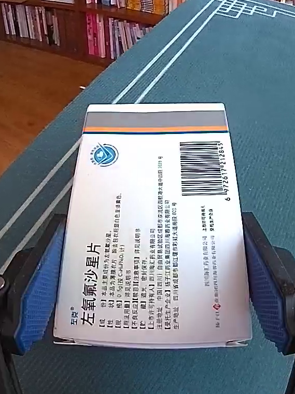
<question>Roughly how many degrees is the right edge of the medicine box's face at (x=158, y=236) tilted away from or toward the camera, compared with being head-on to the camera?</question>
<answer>0°</answer>
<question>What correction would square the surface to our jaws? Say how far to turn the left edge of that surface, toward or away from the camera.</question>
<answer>Turn it toward the camera by 1°</answer>
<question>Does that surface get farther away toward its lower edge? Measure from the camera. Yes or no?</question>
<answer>No</answer>
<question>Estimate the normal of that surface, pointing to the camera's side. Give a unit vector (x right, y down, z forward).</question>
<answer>[-0.03, -0.48, -0.87]</answer>
